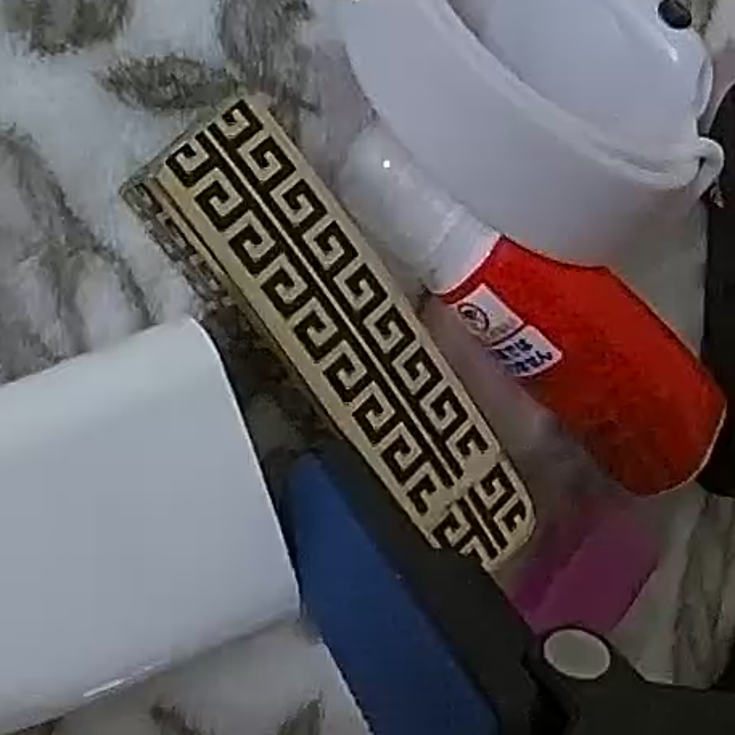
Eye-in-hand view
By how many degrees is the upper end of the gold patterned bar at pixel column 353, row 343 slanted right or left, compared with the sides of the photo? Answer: 36° left
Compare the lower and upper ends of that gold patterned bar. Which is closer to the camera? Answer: upper
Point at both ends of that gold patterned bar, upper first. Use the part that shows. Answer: column 186, row 129 and column 506, row 563
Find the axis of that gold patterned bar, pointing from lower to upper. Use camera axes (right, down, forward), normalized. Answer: [-0.58, -0.76, -0.27]
